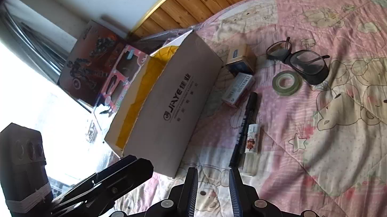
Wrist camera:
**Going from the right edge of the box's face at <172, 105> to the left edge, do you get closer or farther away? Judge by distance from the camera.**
closer

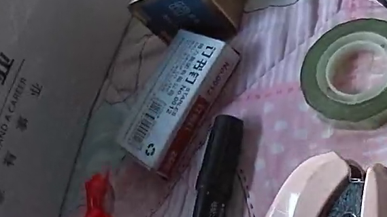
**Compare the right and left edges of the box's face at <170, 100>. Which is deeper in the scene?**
left

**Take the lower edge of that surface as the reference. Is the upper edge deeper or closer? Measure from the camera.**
deeper

